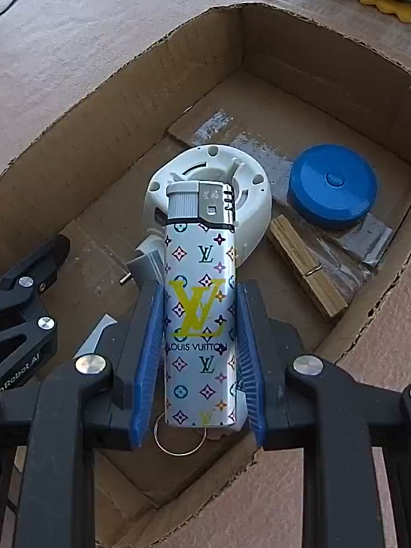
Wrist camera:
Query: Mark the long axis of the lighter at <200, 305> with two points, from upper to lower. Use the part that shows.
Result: <201, 181> and <199, 427>
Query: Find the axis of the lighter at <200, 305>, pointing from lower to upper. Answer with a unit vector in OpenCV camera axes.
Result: [0.00, -1.00, 0.06]
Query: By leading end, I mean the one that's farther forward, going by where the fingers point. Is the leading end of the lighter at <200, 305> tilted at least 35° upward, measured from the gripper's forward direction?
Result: Yes
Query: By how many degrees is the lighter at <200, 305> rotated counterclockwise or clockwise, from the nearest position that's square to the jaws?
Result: 0°
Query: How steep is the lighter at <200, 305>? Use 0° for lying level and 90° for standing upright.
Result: 15°
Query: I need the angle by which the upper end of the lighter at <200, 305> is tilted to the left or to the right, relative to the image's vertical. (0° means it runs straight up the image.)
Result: 0°
